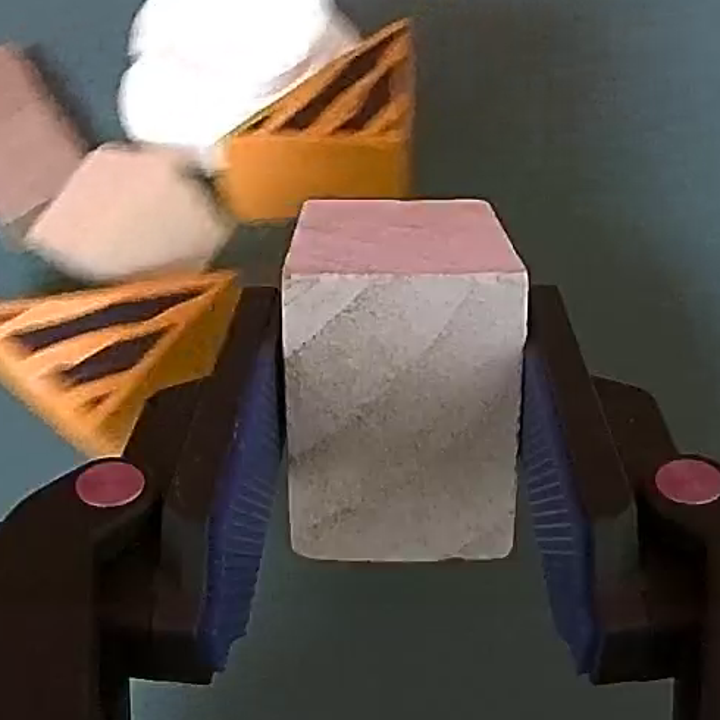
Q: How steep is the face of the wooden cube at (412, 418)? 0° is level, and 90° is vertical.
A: 52 degrees
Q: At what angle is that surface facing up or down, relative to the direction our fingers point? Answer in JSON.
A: {"direction": "up", "degrees": 7}
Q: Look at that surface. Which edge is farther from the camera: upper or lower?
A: Lower
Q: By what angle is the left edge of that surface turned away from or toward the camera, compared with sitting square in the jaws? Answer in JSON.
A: {"direction": "away", "degrees": 1}
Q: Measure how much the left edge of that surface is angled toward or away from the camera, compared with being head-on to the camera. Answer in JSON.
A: {"direction": "none", "degrees": 0}
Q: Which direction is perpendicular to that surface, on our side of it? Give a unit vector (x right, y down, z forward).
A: (-0.06, 0.44, -0.89)
